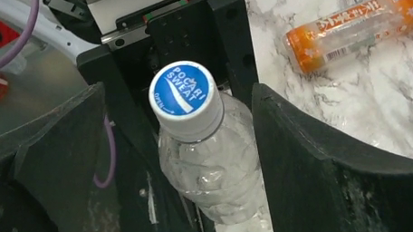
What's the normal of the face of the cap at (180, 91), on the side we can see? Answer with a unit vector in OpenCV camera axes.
[-0.16, -0.23, -0.96]
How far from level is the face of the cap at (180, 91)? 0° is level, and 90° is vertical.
17 degrees.
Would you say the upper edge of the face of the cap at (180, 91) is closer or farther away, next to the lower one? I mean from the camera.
Farther away.
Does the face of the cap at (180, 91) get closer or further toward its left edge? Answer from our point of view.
Further.
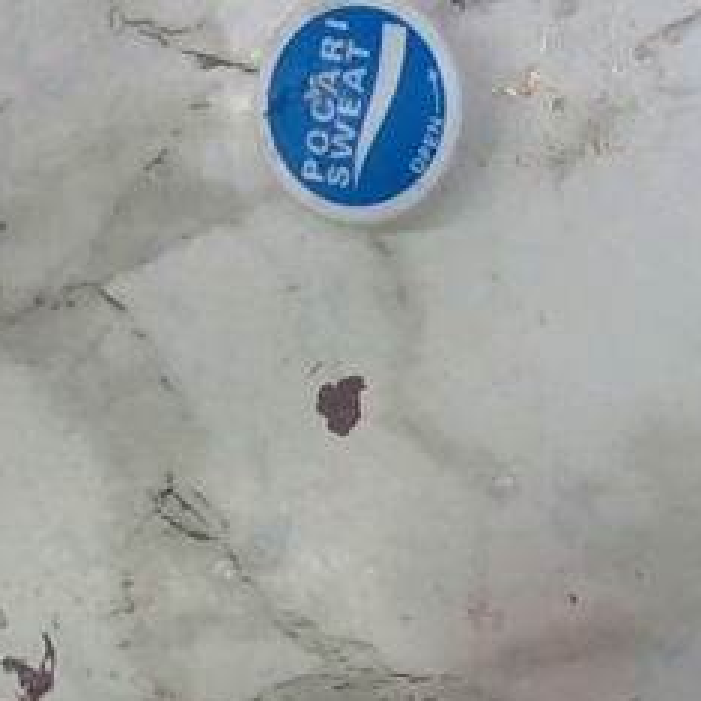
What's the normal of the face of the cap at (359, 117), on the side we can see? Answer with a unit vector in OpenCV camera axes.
[-0.20, 0.12, -0.97]
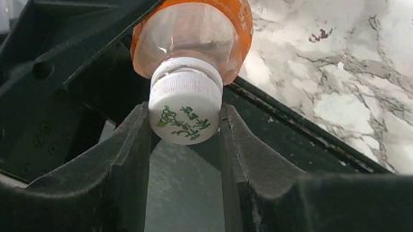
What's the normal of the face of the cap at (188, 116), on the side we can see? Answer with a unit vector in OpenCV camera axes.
[0.07, 0.57, -0.82]
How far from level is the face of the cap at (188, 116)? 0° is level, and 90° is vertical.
41 degrees.
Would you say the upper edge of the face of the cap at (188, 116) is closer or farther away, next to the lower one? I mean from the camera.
Closer.
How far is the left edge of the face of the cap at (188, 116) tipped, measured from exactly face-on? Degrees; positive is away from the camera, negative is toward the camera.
-2
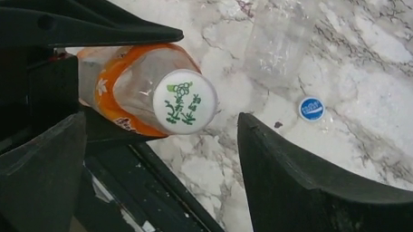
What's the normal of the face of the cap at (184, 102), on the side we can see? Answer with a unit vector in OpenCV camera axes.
[-0.04, 0.17, -0.98]
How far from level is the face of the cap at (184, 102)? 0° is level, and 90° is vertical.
5 degrees.
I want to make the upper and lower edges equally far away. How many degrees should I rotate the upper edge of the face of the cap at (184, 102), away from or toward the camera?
Turn it away from the camera by 8 degrees.
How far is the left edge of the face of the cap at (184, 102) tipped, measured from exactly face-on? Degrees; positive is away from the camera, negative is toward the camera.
6
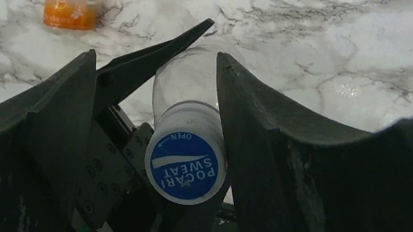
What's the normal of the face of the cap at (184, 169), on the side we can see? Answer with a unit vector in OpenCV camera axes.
[-0.14, 0.39, -0.91]
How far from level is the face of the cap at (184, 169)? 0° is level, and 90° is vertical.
4 degrees.
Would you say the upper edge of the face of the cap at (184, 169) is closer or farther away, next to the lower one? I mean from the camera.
Closer.
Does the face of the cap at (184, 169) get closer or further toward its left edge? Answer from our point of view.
Further.
